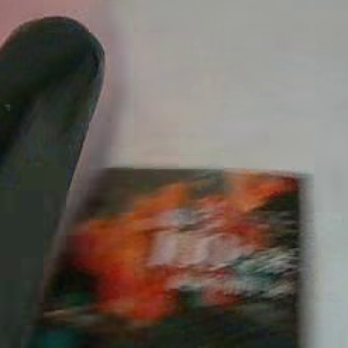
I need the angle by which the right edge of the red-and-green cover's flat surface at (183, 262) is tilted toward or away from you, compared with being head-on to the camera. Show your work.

Normal (right, down, forward): [-0.07, -0.75, -0.66]
Result: toward me by 5°

